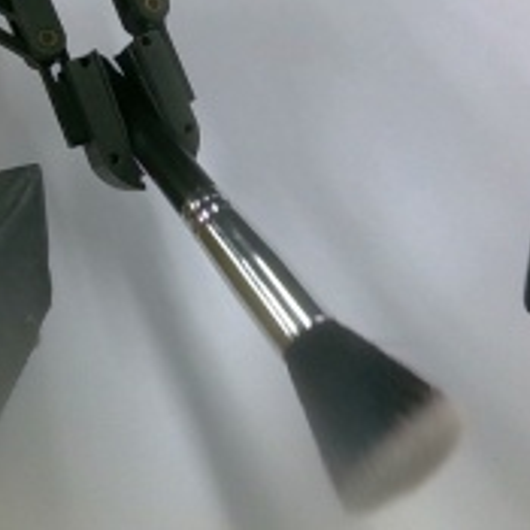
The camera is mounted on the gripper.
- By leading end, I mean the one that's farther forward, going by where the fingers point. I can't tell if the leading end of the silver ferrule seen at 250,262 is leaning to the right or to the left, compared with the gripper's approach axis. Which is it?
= Left.
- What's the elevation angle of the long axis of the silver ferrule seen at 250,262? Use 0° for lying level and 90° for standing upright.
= 5°.
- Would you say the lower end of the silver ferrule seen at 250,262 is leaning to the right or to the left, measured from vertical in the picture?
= Right.
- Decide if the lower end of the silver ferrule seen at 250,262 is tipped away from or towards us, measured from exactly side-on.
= Towards.
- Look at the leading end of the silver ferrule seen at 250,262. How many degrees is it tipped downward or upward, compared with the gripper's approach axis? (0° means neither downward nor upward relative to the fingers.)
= Up by 23°.
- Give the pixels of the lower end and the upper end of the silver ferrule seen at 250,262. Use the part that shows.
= 307,332 and 195,195
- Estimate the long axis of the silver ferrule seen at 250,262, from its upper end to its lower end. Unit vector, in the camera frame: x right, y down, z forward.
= (0.55, 0.65, -0.52)
